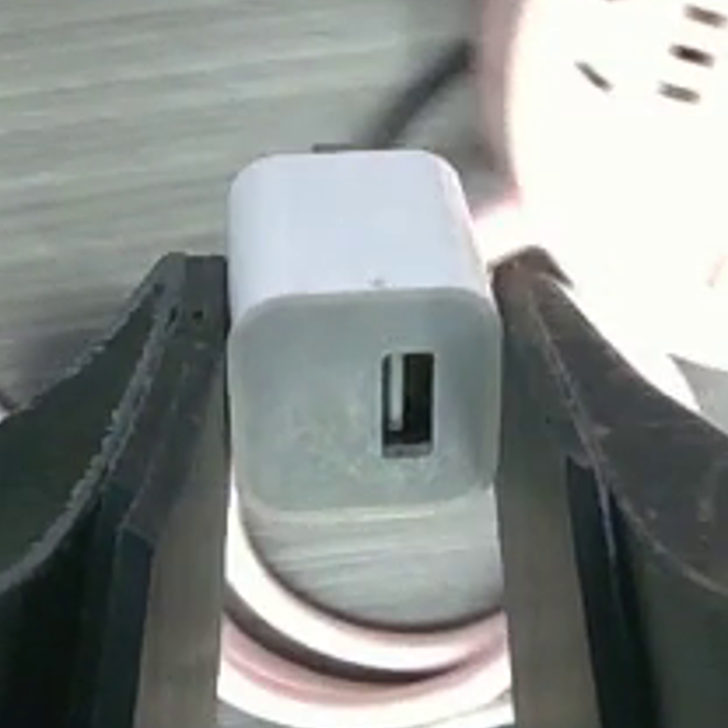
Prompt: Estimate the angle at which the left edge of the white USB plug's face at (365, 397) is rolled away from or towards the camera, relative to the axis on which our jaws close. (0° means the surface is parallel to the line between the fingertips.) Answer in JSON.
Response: {"direction": "towards", "degrees": 4}

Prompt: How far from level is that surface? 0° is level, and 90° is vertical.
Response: 2°

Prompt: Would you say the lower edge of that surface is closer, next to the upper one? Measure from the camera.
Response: no

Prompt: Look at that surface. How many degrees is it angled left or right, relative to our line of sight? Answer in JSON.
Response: {"direction": "right", "degrees": 5}

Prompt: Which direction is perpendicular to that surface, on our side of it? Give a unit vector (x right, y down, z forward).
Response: (0.07, 0.51, -0.86)

